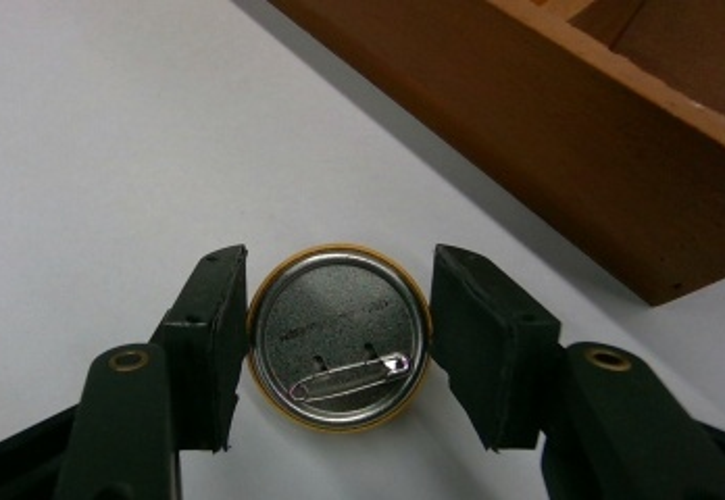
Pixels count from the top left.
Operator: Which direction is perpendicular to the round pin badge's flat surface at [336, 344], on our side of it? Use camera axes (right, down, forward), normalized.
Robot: x=0.10, y=-0.17, z=-0.98
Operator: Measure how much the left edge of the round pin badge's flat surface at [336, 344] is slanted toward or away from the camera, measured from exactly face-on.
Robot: toward by 2°
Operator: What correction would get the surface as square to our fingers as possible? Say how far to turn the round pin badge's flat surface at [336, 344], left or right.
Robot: turn it right by 3°
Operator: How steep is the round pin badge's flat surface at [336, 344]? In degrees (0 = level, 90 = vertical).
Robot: 16°
